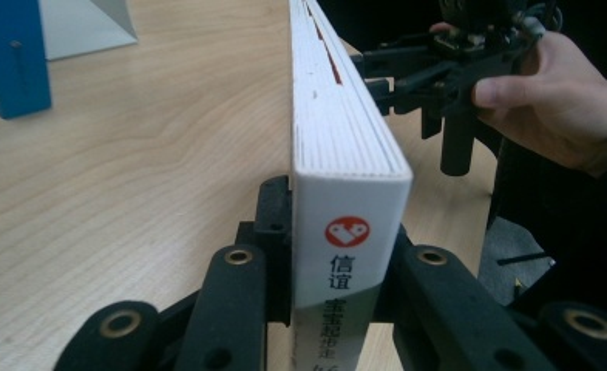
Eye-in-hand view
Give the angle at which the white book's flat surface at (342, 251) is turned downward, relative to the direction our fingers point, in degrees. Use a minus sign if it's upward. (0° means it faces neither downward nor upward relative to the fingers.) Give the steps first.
Normal (right, down, forward): [0.04, 0.55, -0.84]
Fingers: [-0.07, -0.30, 0.95]
Result: 16
